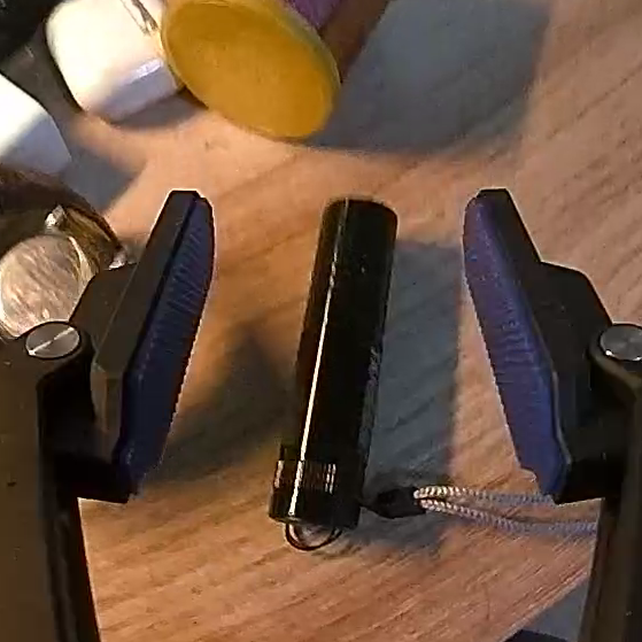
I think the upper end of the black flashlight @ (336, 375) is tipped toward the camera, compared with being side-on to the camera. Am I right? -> no
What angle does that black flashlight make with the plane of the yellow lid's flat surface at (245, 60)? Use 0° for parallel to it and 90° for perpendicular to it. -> 73 degrees
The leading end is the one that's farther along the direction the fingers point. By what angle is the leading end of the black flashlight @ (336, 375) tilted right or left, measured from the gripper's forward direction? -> 9 degrees right
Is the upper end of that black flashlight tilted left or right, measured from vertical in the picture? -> right
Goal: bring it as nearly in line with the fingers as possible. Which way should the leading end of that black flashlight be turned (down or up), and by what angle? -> turn it 30 degrees down
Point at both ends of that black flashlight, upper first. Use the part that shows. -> (361, 198) and (309, 548)
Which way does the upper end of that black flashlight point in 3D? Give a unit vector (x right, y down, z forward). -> x=0.15, y=-0.93, z=0.34
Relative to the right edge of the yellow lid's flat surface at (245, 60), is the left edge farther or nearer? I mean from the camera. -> farther
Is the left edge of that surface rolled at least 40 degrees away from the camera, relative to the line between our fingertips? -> no
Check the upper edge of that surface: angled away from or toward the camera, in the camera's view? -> toward the camera
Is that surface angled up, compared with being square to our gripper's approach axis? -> no
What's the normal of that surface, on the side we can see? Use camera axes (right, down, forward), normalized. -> x=-0.41, y=0.83, z=-0.37
